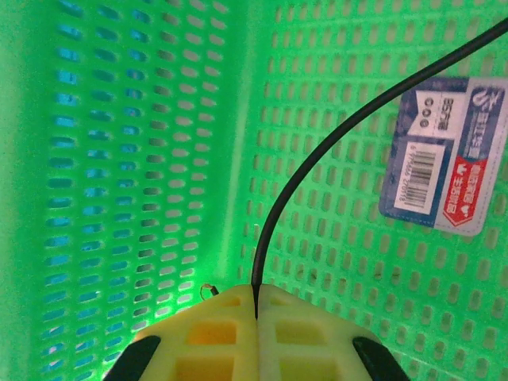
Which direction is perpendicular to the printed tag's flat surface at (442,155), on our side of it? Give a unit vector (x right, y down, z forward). [-0.52, 0.06, -0.85]
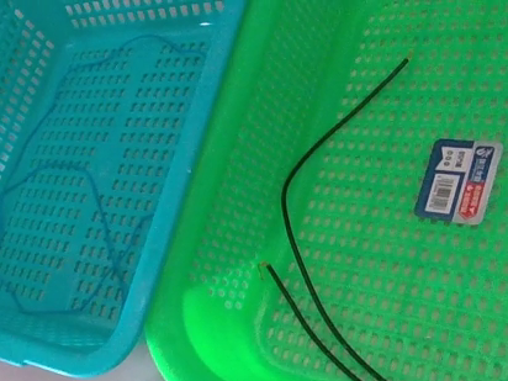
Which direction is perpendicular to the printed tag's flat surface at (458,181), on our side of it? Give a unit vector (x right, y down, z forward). [-0.20, -0.46, -0.86]
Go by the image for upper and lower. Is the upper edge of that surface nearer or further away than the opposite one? further away
